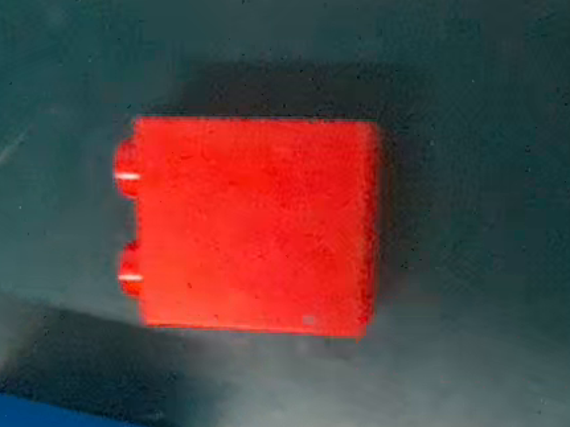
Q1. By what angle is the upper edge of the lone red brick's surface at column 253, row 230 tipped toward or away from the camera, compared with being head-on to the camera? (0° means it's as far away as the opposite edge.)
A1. toward by 4°

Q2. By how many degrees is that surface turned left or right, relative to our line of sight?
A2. left by 12°

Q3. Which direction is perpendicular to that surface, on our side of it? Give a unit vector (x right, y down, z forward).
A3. [-0.17, 0.05, -0.98]

